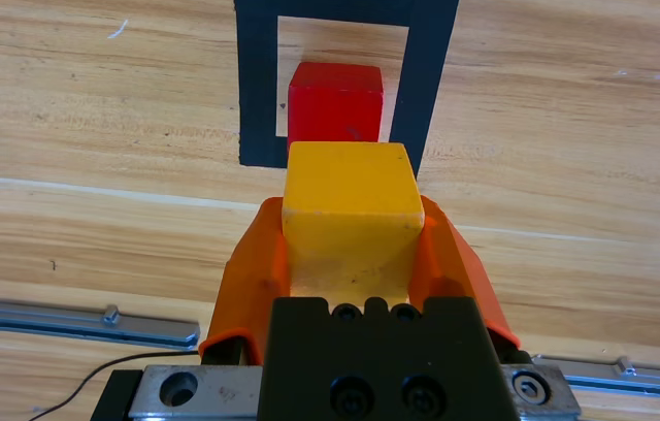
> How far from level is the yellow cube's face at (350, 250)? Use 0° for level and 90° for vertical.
5°.
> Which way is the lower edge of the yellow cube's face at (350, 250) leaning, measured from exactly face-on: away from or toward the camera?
Away.
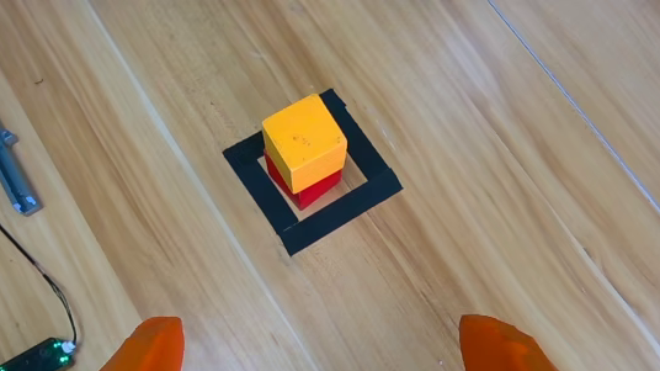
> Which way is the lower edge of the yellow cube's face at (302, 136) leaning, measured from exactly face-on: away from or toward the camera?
Toward.
